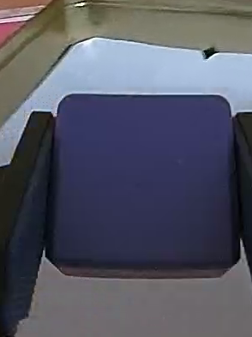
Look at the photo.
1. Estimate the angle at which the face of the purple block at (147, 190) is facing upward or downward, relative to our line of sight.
upward by 12°
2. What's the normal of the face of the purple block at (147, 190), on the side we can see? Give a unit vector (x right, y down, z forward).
x=-0.02, y=-0.25, z=-0.97
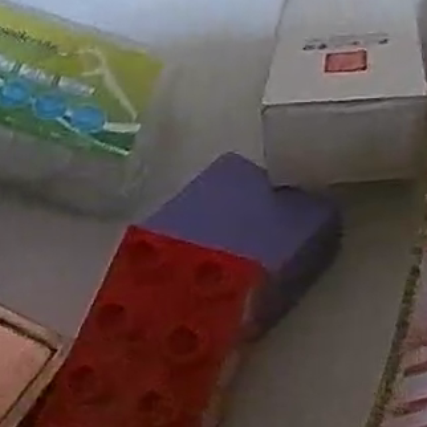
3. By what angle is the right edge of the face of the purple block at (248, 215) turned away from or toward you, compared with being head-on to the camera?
toward me by 9°
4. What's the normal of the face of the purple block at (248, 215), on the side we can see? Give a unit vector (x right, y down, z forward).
x=-0.15, y=-0.60, z=-0.78
